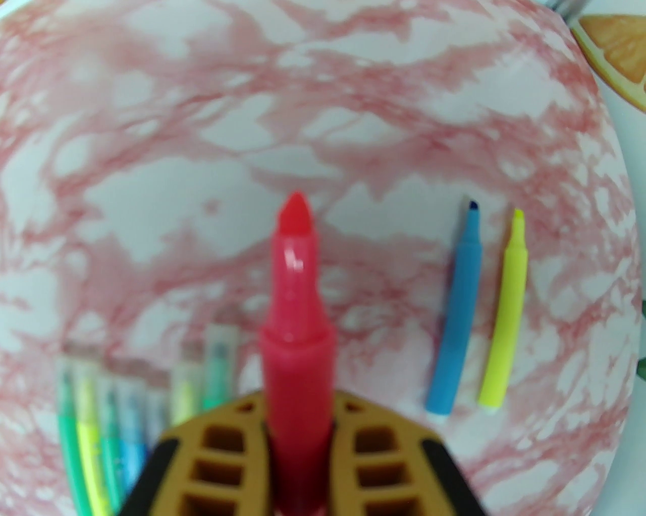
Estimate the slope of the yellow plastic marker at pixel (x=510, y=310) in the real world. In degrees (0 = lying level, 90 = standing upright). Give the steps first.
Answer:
Ends: lower (x=489, y=408); upper (x=516, y=209)
Axis, upper to lower (right, down, forward): [-0.20, 0.96, -0.18]
Up: [0.13, -0.11, -0.99]
Result: 2°
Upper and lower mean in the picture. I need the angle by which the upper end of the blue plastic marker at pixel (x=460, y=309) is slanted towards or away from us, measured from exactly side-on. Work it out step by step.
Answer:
Ends: upper (x=473, y=200); lower (x=436, y=414)
Axis, lower to upper (right, down, forward): [0.21, -0.97, 0.15]
Result: 5° away from us
